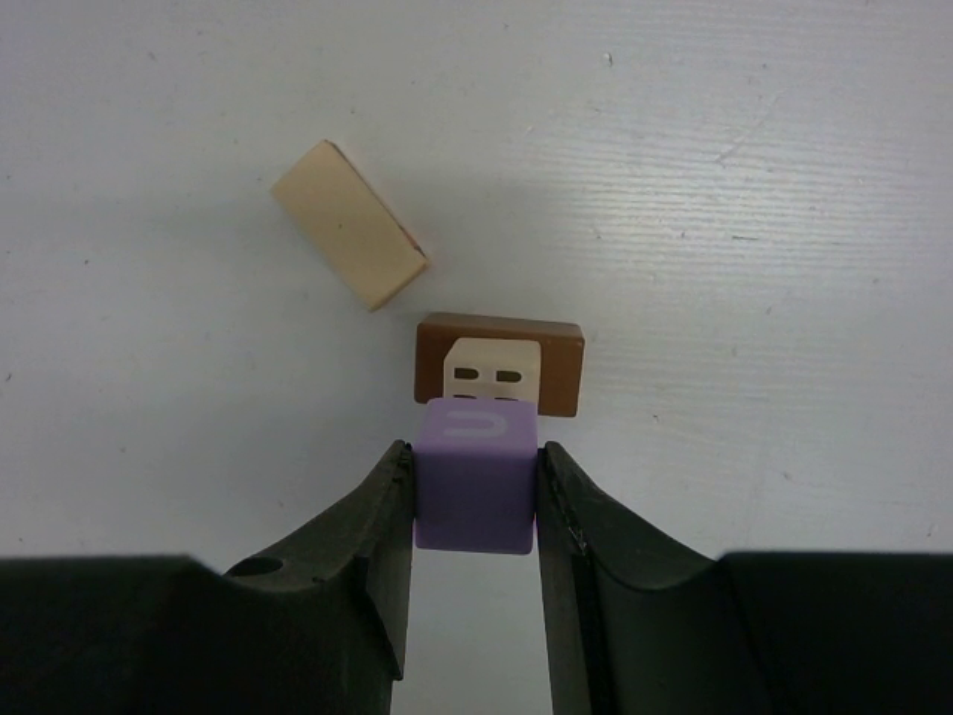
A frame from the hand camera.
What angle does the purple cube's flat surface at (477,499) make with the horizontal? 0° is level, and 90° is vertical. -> 7°
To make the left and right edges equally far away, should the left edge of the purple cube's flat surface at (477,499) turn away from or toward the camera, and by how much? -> turn it 5° toward the camera
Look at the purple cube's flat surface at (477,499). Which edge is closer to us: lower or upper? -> the upper edge
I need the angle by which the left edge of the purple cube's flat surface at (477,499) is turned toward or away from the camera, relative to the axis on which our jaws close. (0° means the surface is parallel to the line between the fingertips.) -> 4° away from the camera
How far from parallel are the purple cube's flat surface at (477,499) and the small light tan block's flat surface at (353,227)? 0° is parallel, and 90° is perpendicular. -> 7°
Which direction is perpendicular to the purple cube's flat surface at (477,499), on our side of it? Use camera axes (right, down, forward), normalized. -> [-0.07, 0.33, -0.94]
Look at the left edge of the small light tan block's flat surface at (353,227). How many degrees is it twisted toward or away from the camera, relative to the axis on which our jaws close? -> 5° away from the camera
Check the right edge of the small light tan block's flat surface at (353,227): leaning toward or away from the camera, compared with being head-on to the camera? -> toward the camera
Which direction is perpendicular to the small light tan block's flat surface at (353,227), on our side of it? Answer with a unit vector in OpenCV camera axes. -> [-0.09, 0.21, -0.97]
